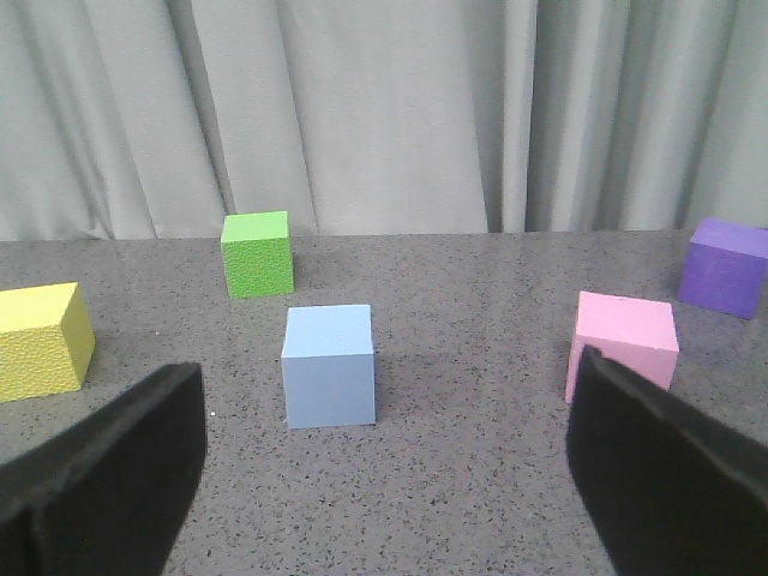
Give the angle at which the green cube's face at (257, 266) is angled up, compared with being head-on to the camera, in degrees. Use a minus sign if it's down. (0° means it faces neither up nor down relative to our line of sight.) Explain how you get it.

Normal (right, down, forward): [0.18, 0.53, -0.83]
Result: -30

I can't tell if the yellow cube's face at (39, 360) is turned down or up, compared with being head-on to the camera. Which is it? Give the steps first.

Normal (right, down, forward): [0.27, 0.50, -0.82]
Result: Down

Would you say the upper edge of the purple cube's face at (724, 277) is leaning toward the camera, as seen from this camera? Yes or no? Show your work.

Normal (right, down, forward): [-0.59, 0.43, -0.68]
Result: Yes

